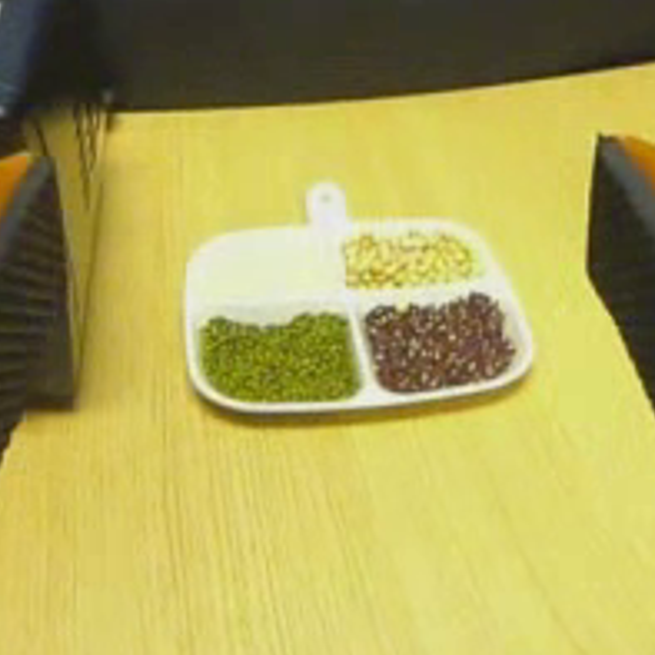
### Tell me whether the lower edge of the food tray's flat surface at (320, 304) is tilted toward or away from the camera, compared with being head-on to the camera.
toward the camera

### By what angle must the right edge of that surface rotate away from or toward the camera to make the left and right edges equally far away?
turn it away from the camera by 4 deg

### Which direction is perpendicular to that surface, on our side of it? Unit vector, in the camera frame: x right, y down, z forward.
x=-0.05, y=-0.68, z=-0.73

